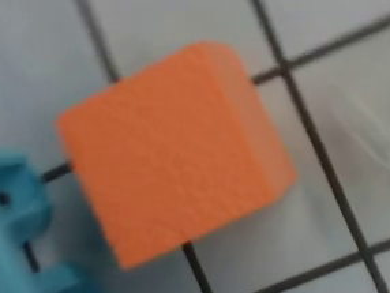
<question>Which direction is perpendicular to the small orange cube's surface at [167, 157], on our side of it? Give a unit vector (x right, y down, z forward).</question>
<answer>(-0.26, 0.03, -0.96)</answer>
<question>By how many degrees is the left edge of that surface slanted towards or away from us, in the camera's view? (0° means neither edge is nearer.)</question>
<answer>17 degrees away</answer>
